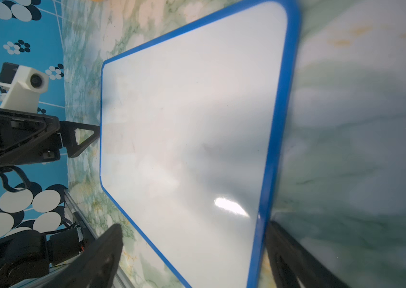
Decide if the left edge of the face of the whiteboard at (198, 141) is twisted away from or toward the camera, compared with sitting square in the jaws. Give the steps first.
Normal (right, down, forward): [-0.61, 0.05, -0.79]
Line between the fingertips: [1.00, 0.01, 0.09]
Result: Away.
